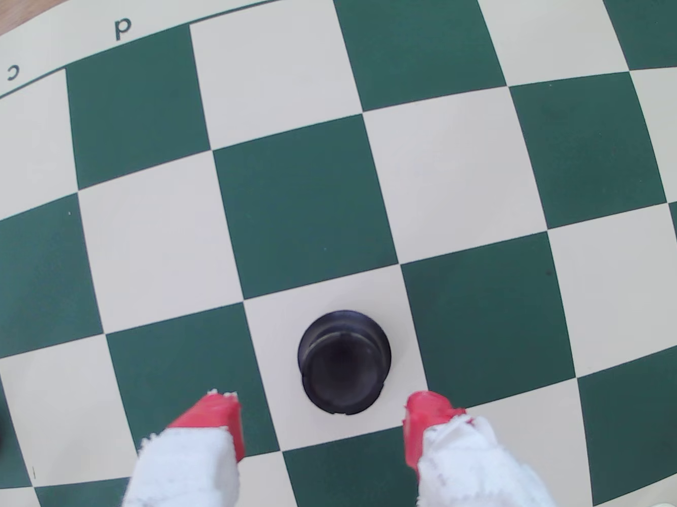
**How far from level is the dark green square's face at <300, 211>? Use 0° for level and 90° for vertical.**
0 deg.

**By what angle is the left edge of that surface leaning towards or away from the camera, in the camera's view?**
Away by 5 deg.

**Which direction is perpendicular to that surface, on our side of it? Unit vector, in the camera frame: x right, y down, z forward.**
(-0.02, -0.04, -1.00)

